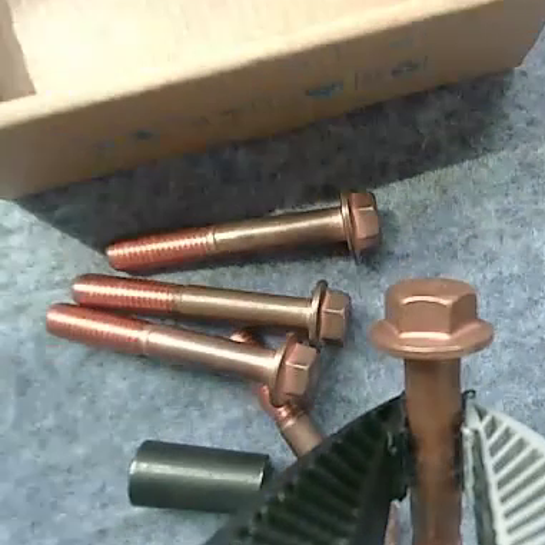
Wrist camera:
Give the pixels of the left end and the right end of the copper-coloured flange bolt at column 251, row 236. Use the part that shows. column 107, row 257 and column 378, row 217
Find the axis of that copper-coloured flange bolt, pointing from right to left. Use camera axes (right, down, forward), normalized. (-0.95, 0.16, 0.27)
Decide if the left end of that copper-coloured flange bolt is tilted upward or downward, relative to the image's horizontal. Downward.
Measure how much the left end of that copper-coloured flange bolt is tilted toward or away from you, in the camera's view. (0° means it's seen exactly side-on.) Away from me by 17 degrees.
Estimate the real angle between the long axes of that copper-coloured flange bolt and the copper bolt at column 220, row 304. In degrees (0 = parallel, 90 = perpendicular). 15 degrees.
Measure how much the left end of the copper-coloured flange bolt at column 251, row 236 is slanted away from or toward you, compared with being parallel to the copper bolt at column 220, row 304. Toward me by 4 degrees.
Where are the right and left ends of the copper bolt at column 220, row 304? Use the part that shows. column 348, row 319 and column 72, row 287
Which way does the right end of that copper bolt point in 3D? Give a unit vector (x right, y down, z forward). (0.94, 0.10, -0.32)
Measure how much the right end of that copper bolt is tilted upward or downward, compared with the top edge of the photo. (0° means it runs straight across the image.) Downward by 7 degrees.
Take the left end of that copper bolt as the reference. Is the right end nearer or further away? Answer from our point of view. Nearer.
